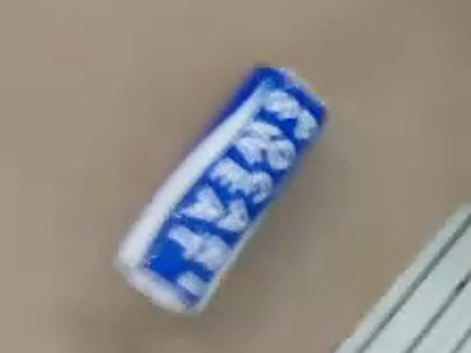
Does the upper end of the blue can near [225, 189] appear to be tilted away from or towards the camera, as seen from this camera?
away

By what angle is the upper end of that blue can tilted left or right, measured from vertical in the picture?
right by 35°

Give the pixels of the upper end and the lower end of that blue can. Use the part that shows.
[302, 81] and [151, 299]

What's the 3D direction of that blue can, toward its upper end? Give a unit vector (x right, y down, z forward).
[0.55, -0.78, 0.31]

